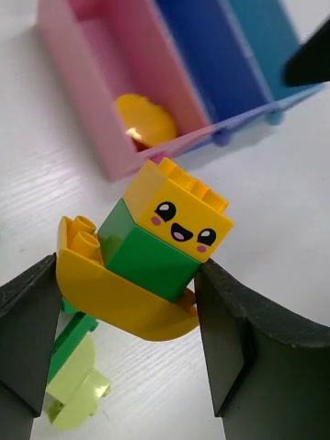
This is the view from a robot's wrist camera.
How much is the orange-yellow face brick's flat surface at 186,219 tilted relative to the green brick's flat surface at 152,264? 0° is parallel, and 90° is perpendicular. 2°.
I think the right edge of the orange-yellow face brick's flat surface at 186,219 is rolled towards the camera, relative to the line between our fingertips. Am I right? No.
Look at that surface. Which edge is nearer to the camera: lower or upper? Upper.
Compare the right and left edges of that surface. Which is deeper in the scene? Right.
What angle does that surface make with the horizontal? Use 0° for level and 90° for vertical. 33°.
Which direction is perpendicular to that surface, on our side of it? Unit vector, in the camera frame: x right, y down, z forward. [0.22, 0.36, -0.91]
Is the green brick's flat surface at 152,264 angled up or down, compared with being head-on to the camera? Down.
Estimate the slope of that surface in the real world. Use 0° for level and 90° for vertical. 35°.
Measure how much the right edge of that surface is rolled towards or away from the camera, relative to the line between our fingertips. 9° away.
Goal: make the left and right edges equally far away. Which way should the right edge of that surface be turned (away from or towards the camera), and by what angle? Turn it 12° towards the camera.
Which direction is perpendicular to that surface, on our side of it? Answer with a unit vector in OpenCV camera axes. [0.21, 0.39, -0.90]
